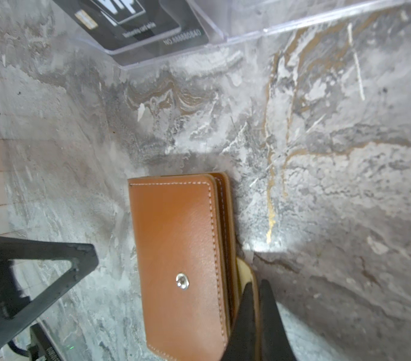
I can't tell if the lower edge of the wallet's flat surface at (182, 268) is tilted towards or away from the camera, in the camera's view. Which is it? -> Away
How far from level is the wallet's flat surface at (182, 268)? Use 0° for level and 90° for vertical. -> 4 degrees
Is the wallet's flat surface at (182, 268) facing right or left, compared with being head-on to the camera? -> Left
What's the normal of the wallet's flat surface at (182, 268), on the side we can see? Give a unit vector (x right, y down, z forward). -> [-0.66, 0.12, -0.75]
